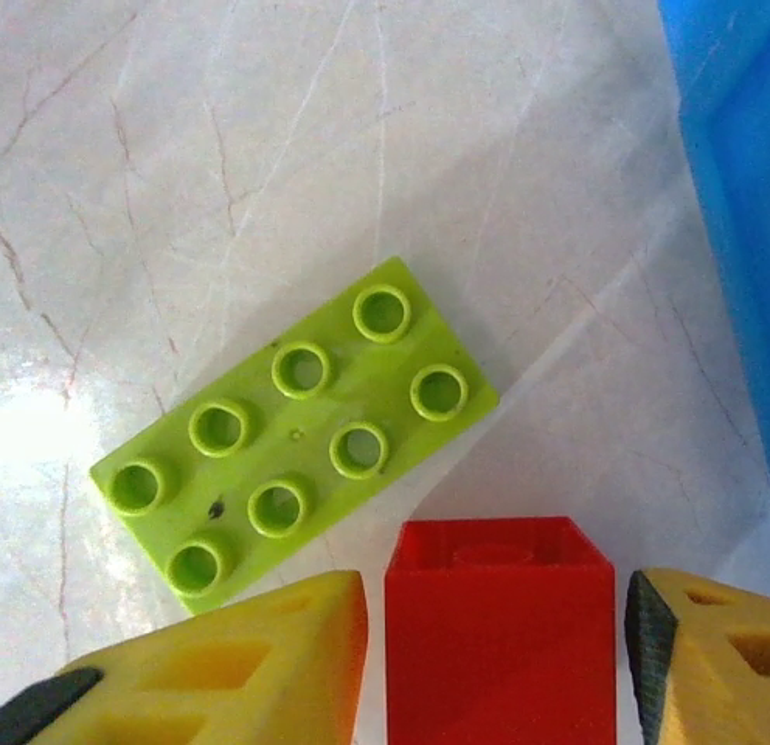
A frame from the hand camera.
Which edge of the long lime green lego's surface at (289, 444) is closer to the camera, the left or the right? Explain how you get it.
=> Normal (right, down, forward): [-0.10, -0.01, -0.99]
Result: the right edge
